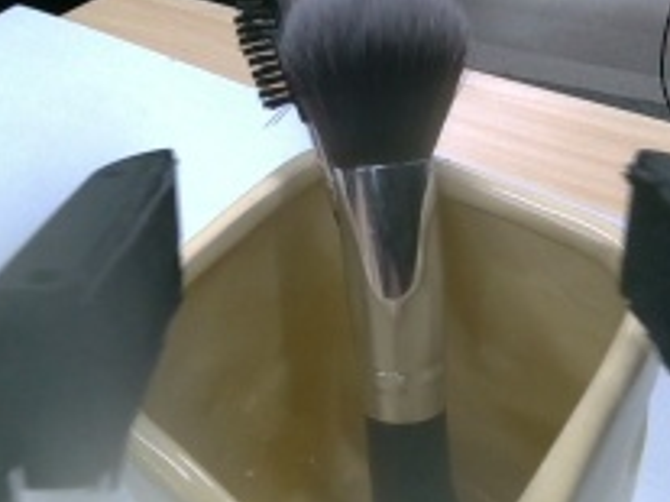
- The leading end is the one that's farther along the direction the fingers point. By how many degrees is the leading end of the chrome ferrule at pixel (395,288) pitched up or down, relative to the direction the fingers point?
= 75° up
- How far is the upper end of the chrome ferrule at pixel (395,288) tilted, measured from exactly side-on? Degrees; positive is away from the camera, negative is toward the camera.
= -14
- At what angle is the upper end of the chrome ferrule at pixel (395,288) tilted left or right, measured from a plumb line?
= 0°
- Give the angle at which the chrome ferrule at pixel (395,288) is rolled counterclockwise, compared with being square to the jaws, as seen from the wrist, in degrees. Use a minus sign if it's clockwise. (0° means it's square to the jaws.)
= 8
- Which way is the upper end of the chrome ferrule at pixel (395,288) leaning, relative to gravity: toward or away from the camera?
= Away
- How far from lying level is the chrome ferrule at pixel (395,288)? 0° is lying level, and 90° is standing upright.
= 55°
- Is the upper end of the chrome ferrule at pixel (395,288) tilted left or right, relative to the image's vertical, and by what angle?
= 7° left
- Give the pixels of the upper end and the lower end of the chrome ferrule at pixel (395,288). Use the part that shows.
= (380,164) and (410,420)
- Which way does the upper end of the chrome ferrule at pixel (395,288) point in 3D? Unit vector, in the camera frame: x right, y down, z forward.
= x=-0.12, y=-0.98, z=-0.17
